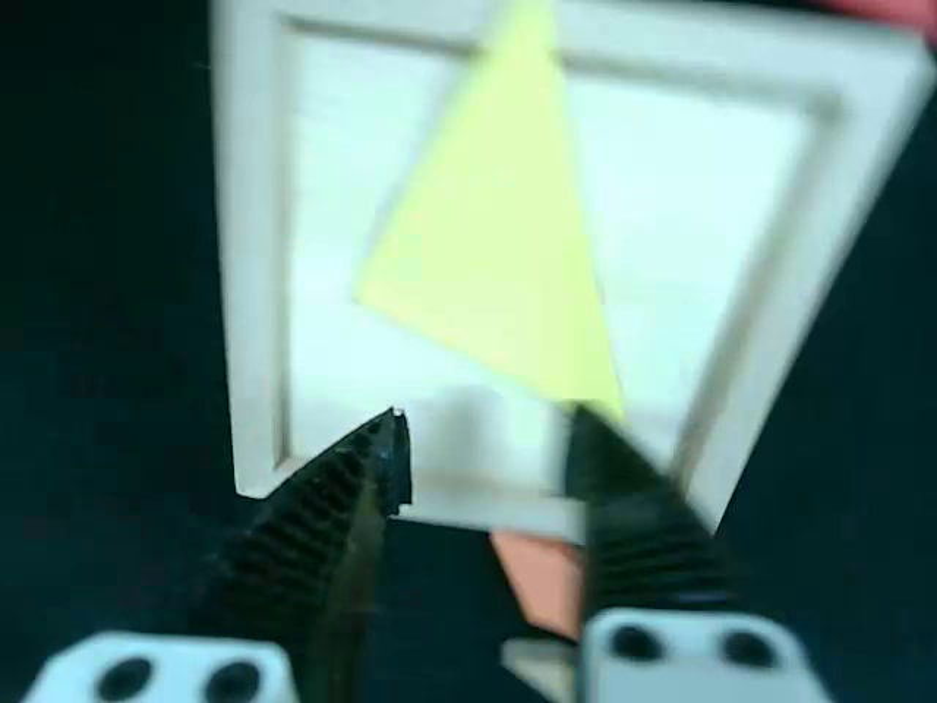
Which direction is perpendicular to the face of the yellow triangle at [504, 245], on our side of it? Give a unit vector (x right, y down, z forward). [0.00, 0.49, -0.87]
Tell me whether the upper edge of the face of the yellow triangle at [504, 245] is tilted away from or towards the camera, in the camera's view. towards the camera
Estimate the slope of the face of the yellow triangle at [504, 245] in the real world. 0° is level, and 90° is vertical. 1°
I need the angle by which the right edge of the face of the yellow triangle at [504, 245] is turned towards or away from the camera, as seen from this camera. 3° away from the camera
